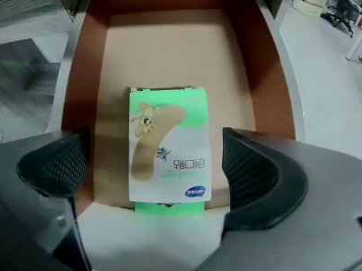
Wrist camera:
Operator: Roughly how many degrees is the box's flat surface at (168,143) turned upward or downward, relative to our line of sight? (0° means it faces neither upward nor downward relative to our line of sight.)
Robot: 10° down.
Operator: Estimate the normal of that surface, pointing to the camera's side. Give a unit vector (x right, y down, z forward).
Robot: x=0.07, y=0.13, z=-0.99
